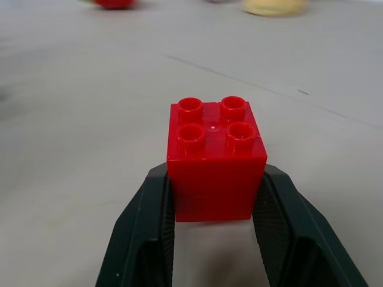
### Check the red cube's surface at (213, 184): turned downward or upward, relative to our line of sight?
down

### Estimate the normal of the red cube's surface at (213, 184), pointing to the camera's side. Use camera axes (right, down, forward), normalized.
(0.01, 0.60, -0.80)

